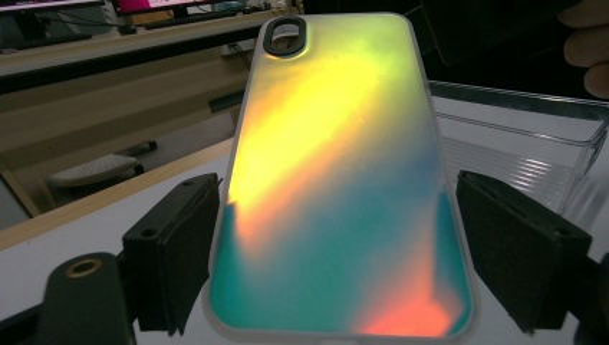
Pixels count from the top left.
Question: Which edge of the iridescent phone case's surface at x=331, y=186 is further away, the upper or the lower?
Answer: Upper

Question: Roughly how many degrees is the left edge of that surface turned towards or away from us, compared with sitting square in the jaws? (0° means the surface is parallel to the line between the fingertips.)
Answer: 3° away

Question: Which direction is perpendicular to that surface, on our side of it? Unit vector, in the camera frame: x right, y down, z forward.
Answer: x=-0.06, y=-0.52, z=-0.85

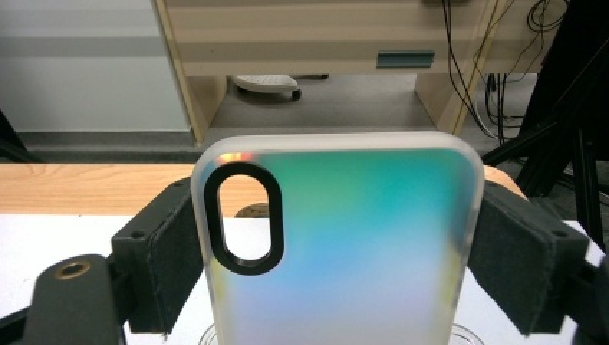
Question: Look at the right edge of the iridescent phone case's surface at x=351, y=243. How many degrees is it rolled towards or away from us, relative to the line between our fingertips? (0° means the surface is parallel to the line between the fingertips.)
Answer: 0°

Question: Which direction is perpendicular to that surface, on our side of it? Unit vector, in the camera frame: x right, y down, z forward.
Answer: x=0.00, y=0.38, z=-0.93

